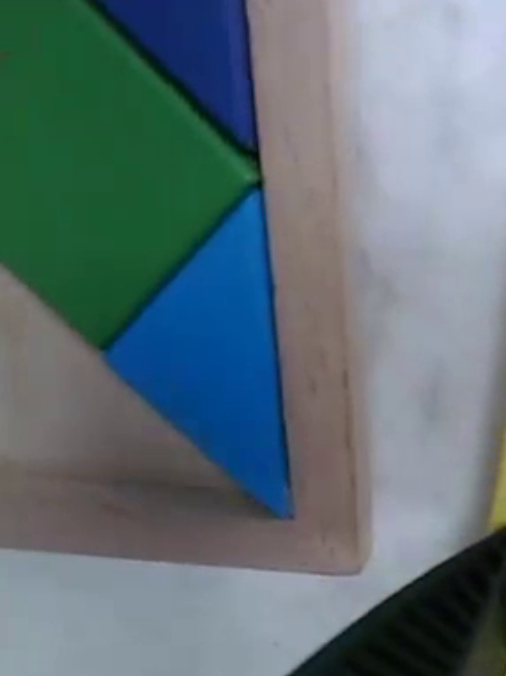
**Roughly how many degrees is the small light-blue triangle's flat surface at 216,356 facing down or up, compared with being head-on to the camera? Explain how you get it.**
Normal (right, down, forward): [-0.37, 0.29, -0.88]
Result: down by 20°

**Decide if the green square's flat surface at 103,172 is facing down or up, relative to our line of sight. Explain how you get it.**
Normal (right, down, forward): [-0.42, 0.28, -0.86]
Result: down

